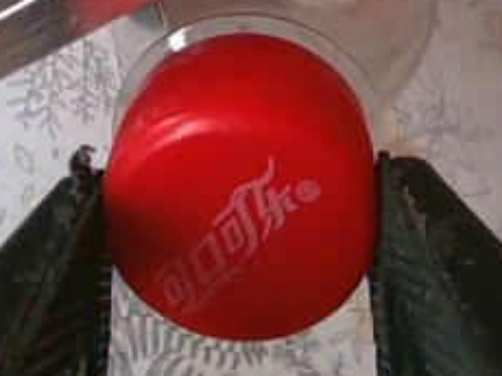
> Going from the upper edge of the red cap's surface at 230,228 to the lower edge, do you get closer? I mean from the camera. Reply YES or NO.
NO
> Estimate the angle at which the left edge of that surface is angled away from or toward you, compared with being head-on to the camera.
away by 4°
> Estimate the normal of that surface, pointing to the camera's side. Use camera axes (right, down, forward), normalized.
x=-0.04, y=0.55, z=-0.83
